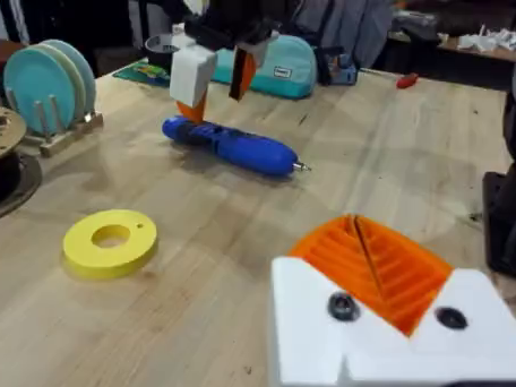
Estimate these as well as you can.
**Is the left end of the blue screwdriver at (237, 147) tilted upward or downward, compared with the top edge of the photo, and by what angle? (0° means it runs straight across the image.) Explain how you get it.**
Ends: left (163, 123); right (310, 170)
Result: 18 degrees upward

